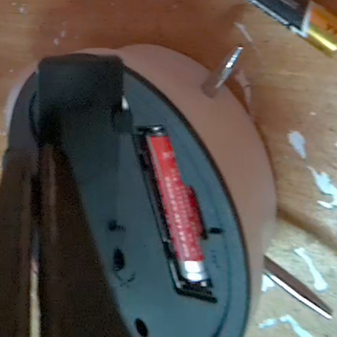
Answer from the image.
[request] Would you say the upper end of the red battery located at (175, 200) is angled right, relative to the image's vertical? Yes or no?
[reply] no
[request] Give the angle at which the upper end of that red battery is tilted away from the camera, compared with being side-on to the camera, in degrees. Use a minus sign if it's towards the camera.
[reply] -20
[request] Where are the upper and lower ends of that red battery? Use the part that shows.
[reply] (154, 129) and (199, 283)
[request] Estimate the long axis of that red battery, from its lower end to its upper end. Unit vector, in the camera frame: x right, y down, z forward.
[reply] x=-0.26, y=-0.92, z=-0.30
